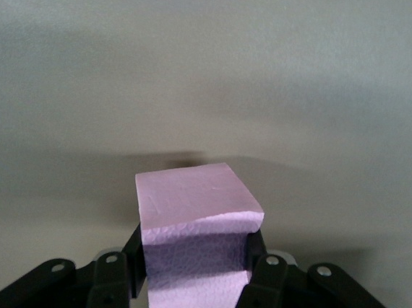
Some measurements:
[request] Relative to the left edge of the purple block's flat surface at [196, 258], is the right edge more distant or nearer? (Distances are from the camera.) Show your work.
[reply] Normal (right, down, forward): (0.26, 0.34, -0.91)
Result: More distant.
